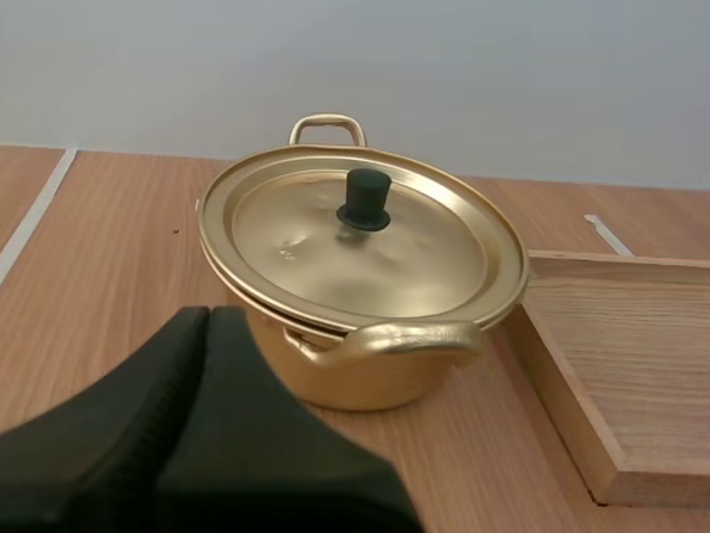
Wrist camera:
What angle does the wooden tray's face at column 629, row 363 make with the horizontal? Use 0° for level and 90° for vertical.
0 deg
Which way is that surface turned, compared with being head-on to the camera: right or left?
right
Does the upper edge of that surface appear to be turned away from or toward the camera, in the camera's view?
away from the camera
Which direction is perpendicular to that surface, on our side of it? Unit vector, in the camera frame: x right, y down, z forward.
[0.16, -0.78, -0.60]
